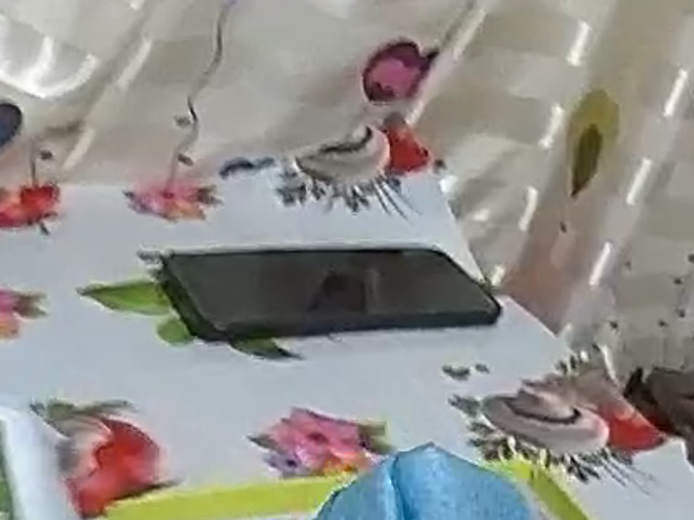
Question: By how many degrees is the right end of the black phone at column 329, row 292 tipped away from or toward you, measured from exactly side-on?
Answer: Away by 24 deg

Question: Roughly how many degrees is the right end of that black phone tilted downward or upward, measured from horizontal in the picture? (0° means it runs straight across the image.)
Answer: Up by 1 deg

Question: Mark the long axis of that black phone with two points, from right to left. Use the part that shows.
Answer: column 501, row 291 and column 158, row 299

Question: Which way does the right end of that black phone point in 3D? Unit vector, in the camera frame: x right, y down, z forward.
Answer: (0.91, 0.00, 0.41)

